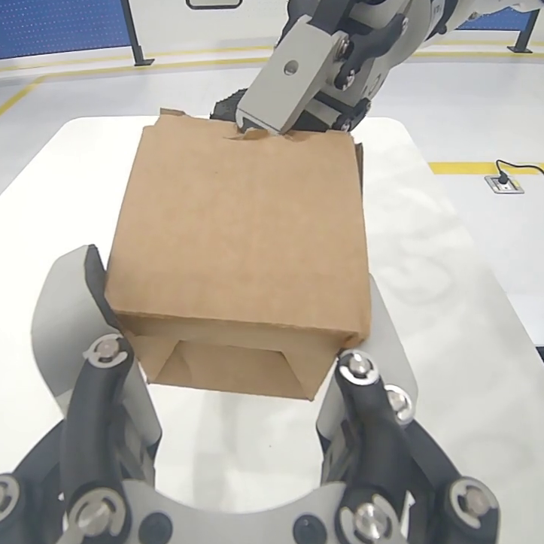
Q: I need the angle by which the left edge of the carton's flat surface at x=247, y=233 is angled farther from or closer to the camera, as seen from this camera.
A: Closer by 1°
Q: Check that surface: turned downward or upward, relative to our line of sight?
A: Up
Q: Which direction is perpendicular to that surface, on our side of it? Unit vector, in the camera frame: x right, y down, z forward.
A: [0.07, -0.53, -0.84]
